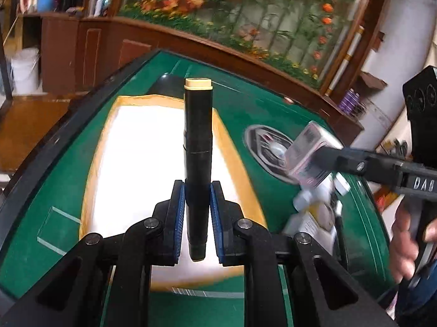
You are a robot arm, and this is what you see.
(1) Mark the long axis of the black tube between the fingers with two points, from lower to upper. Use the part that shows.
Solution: (197, 261) and (198, 78)
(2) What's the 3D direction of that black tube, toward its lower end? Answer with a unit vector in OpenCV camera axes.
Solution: x=-0.05, y=0.84, z=0.54
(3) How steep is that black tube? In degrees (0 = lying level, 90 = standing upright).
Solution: 67°
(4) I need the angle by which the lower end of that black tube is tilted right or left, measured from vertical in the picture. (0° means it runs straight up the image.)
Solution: 0°
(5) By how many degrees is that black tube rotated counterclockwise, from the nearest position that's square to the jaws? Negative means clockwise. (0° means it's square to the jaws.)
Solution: 1
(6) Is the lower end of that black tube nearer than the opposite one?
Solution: nope
